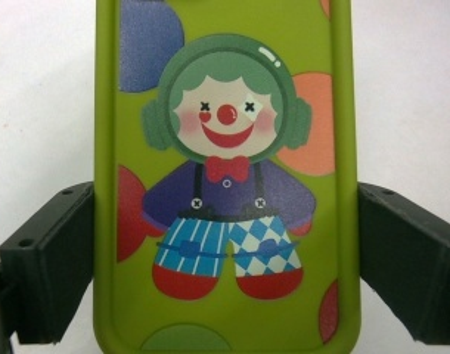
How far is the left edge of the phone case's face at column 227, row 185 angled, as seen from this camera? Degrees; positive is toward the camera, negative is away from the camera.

7

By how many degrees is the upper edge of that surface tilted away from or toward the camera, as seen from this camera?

Away by 1 deg.

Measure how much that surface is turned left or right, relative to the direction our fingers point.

Right by 1 deg.

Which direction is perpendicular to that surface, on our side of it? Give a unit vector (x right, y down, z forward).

x=0.11, y=-0.04, z=-0.99

